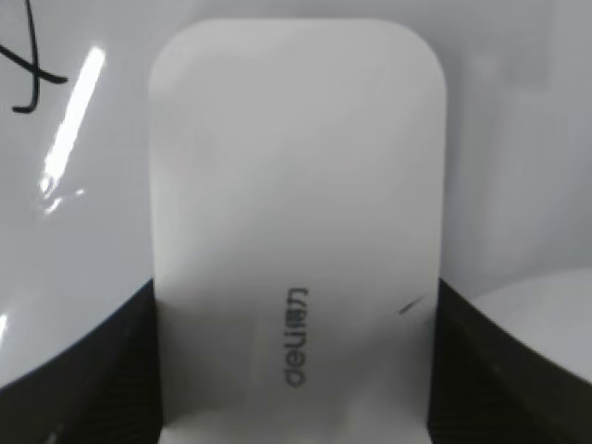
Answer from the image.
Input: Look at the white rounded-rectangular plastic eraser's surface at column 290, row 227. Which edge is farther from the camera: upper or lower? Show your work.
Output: Normal (right, down, forward): (0.00, 0.17, -0.99)
Result: Lower.
